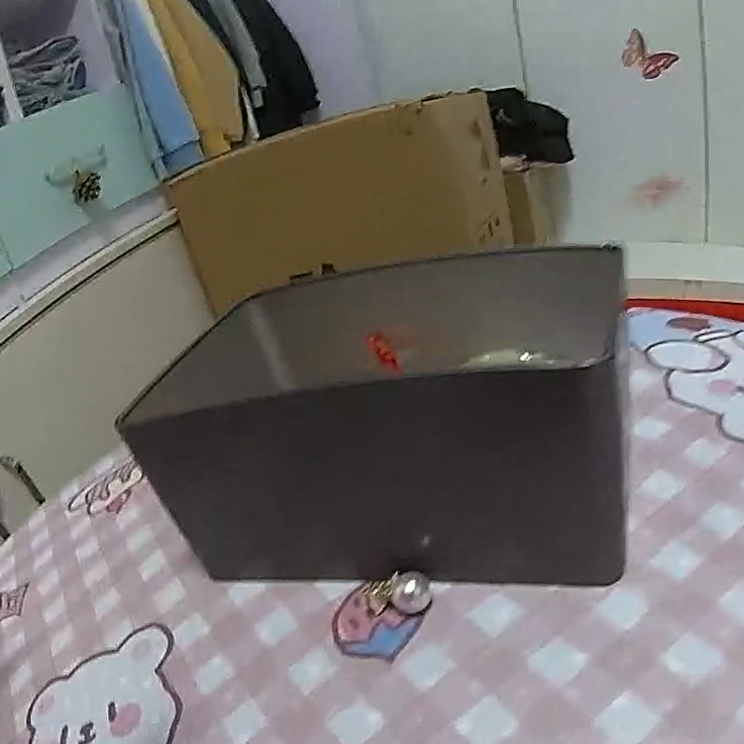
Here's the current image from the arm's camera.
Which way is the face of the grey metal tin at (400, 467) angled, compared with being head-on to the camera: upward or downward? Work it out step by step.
Normal (right, down, forward): (-0.32, 0.48, -0.82)
Result: Down.
